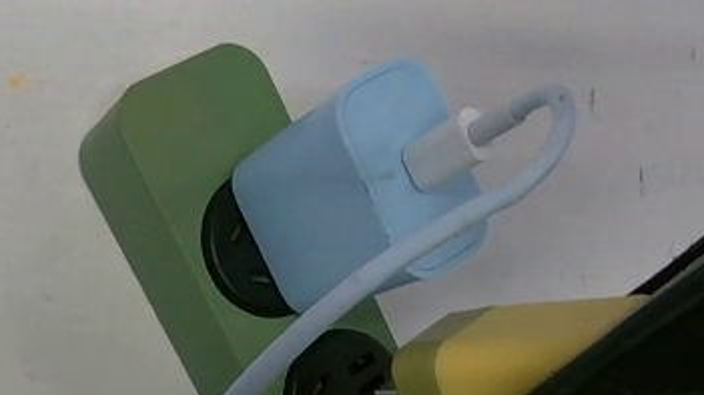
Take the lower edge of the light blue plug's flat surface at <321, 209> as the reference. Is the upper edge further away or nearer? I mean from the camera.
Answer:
Nearer.
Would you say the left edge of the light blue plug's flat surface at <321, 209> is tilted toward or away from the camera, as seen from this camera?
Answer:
Away.
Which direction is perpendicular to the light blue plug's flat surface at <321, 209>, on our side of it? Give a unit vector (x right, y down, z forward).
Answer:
[-0.64, 0.17, -0.75]
